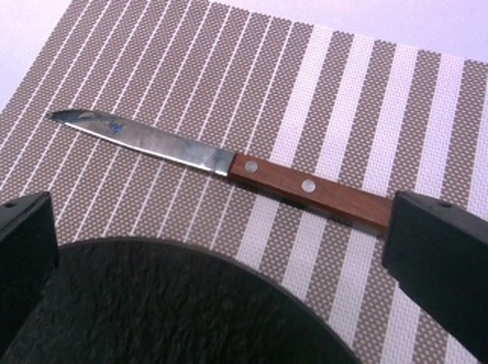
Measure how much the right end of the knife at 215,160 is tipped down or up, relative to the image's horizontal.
Down by 17°.

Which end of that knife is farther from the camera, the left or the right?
The left end.

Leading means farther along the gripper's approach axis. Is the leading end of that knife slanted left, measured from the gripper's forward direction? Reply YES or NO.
YES

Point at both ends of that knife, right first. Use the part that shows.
392,215 and 50,110

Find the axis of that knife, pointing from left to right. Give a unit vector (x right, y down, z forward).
(0.94, 0.30, -0.14)

